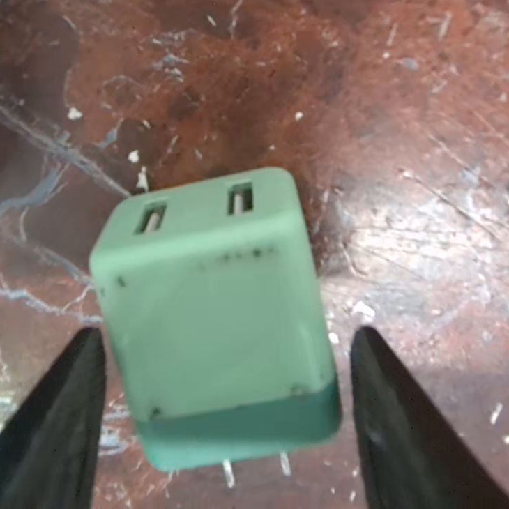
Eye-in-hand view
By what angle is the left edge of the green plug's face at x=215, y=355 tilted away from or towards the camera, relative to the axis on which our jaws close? 3° away.
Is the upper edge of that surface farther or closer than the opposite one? Closer.
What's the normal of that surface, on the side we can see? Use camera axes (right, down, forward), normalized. (0.00, 0.50, -0.87)
